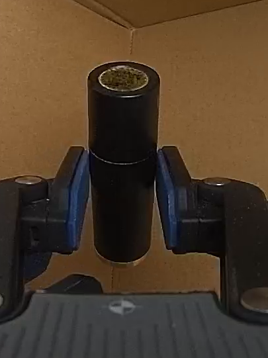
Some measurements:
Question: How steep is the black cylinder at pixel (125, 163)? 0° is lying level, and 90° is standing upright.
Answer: 32 degrees

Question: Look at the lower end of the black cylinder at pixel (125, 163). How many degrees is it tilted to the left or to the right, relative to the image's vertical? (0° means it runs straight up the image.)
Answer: 3 degrees to the left

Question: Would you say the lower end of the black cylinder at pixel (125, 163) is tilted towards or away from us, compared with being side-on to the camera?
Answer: Away from us

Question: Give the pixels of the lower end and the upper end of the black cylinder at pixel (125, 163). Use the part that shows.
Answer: (120, 263) and (130, 62)

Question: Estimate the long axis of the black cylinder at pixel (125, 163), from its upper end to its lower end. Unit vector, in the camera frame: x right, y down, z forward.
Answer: [-0.05, 0.79, 0.62]

